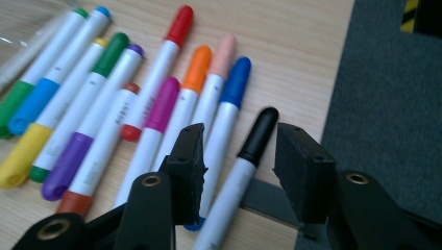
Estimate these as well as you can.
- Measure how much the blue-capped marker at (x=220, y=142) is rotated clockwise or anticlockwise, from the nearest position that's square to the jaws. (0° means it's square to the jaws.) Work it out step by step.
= Ends: upper (x=241, y=56); lower (x=197, y=232)
Axis, lower to upper (right, down, forward): [0.24, -0.92, 0.31]
Fingers: [-0.01, -0.31, 0.95]
Result: clockwise by 17°
